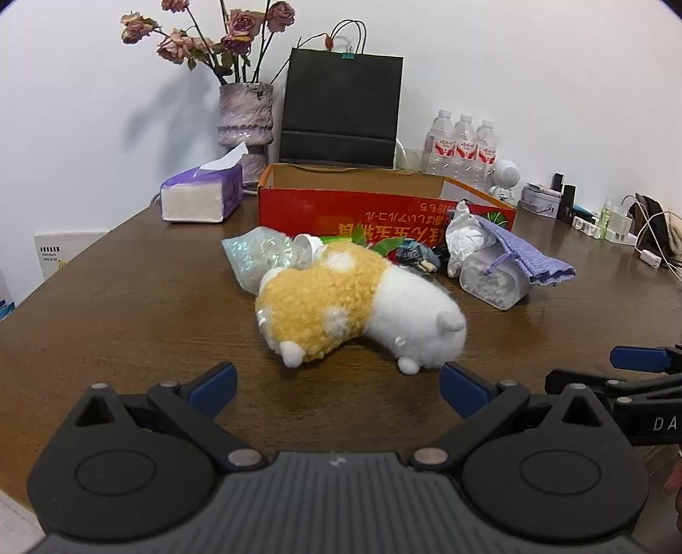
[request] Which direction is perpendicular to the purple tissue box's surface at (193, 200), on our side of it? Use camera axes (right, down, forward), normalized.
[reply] x=0.10, y=0.45, z=-0.89
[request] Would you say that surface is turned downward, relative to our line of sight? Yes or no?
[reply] yes
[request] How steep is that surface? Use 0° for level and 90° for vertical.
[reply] 89°
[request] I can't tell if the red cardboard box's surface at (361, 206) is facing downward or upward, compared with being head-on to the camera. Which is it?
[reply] downward
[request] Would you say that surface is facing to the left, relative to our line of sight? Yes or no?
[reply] no
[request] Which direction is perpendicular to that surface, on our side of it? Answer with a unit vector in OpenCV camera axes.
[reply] x=0.11, y=0.49, z=-0.86
